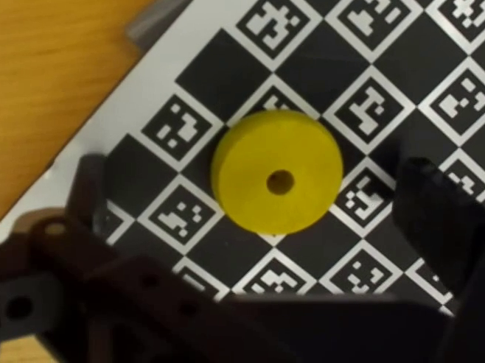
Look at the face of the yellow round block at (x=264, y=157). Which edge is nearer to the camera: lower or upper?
upper
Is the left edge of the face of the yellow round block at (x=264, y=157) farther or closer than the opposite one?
closer
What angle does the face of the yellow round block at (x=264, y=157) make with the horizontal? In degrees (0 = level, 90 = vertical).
2 deg
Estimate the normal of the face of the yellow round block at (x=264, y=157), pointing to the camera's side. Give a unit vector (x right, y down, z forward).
x=0.18, y=0.42, z=-0.89
